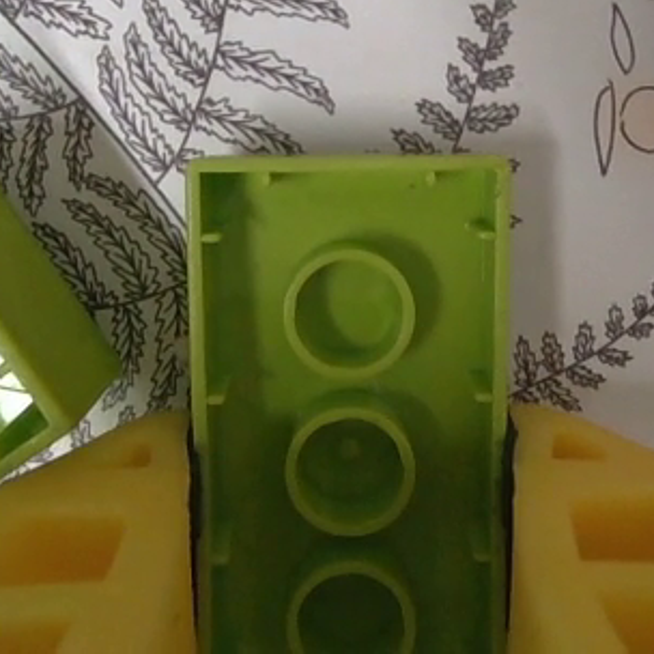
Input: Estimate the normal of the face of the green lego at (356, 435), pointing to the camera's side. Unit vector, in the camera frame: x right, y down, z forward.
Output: [0.01, 0.24, -0.97]
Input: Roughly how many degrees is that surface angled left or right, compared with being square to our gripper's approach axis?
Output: 1 degree right
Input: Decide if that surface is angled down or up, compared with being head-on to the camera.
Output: down
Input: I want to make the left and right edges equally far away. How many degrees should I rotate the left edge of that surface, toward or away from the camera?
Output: turn it 3 degrees away from the camera
